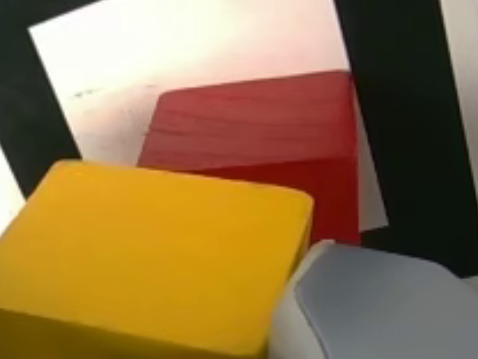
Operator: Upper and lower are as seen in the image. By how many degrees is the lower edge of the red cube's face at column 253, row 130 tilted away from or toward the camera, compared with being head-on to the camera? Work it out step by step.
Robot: Normal (right, down, forward): x=-0.08, y=-0.88, z=-0.47
Result: Toward by 65°.
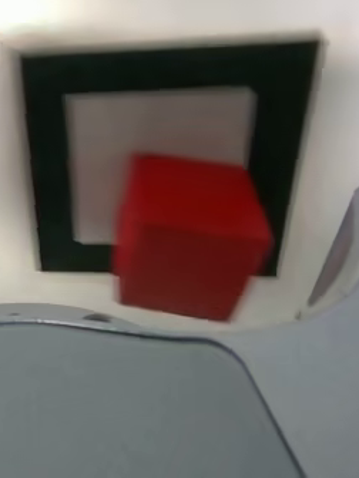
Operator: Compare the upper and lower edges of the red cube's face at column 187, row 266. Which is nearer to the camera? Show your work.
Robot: Normal (right, down, forward): x=0.08, y=0.69, z=-0.72
Result: Upper.
